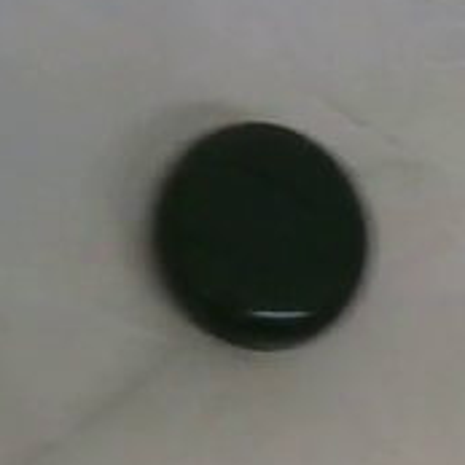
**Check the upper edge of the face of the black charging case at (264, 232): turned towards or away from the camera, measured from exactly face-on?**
Away

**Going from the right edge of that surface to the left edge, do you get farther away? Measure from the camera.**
No

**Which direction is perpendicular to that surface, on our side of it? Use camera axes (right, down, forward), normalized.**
x=0.29, y=-0.38, z=-0.88

